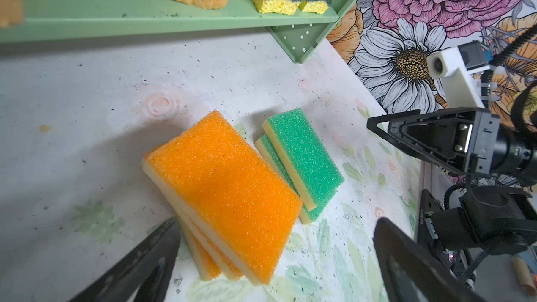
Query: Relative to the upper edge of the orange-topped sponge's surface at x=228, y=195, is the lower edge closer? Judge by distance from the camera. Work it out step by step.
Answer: Normal (right, down, forward): x=0.51, y=-0.41, z=-0.76
Result: Yes
